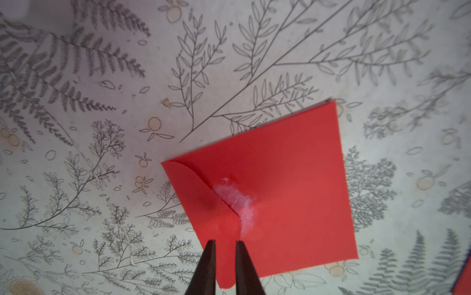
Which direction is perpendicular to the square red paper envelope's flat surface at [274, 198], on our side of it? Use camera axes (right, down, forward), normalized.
x=-0.05, y=0.29, z=-0.95
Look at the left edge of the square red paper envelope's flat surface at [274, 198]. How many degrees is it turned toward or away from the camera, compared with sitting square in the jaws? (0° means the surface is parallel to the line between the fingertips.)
5° away from the camera
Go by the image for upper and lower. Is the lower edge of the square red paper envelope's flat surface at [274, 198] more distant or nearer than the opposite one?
More distant
